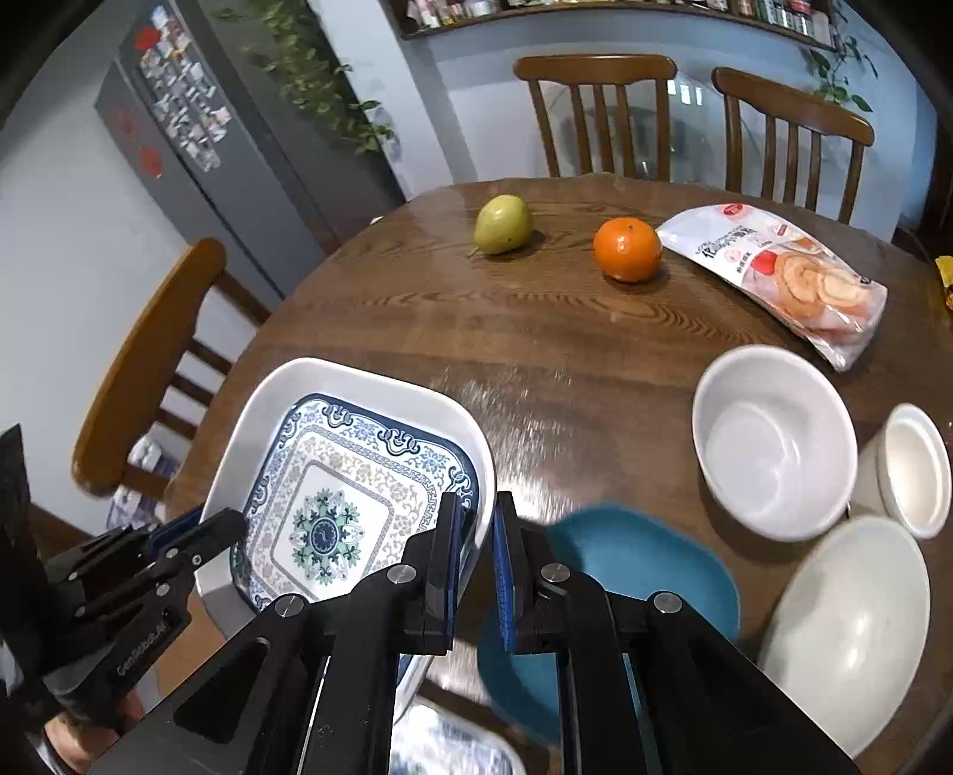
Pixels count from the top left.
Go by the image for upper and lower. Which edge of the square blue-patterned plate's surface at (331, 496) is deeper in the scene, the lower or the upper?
the upper edge
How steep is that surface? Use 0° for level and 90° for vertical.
9°
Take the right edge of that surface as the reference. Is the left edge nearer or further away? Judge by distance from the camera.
further away
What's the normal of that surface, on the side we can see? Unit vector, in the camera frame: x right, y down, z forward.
(-0.31, -0.42, -0.85)
